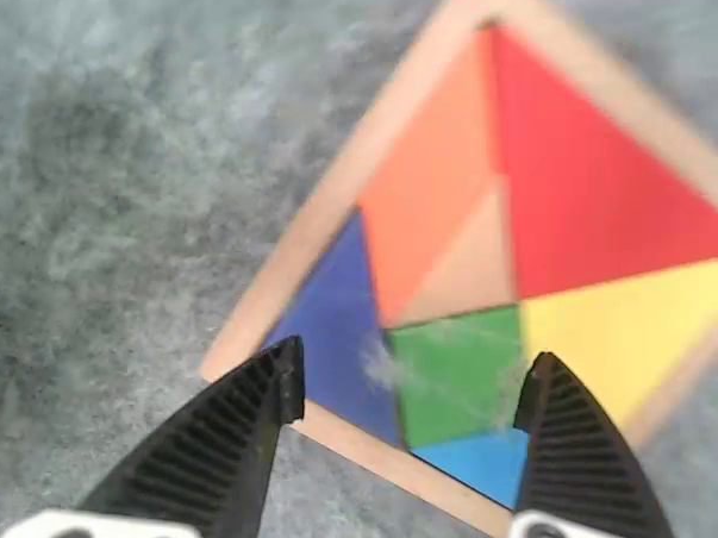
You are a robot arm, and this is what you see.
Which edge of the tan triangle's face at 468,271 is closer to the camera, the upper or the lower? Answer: Upper
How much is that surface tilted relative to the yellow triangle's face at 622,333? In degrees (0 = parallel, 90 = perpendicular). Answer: 4 deg
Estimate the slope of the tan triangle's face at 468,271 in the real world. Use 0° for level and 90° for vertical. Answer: 4 deg
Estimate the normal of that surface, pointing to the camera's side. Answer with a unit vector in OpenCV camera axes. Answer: x=0.07, y=0.26, z=-0.96
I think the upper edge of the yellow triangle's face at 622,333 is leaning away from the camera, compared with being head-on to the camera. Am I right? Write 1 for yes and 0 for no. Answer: 0
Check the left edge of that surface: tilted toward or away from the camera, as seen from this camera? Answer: Toward
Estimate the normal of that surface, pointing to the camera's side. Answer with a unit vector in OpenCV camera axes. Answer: x=0.13, y=0.23, z=-0.96
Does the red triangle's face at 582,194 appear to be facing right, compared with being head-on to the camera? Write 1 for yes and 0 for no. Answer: 1
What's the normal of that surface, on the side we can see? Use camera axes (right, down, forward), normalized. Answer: x=0.14, y=0.23, z=-0.96
